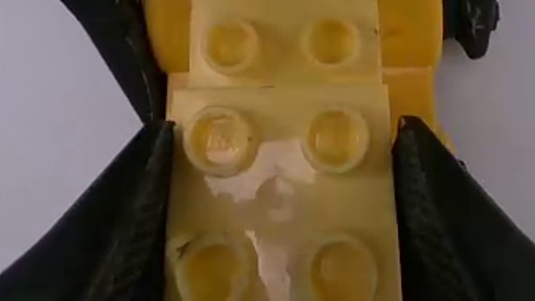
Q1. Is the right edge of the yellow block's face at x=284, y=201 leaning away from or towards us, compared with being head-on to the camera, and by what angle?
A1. towards by 7°

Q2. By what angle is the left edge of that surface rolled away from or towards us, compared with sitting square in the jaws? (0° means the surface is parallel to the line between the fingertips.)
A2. away by 6°

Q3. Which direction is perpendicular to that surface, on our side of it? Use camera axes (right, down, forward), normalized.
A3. (-0.14, -0.05, -0.99)

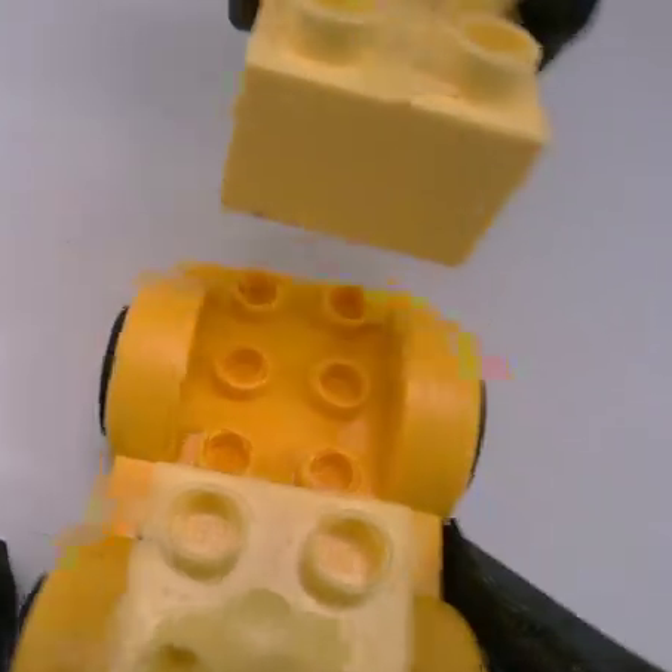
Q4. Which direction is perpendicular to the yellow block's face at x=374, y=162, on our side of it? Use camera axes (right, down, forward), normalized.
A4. (-0.10, 0.74, -0.66)

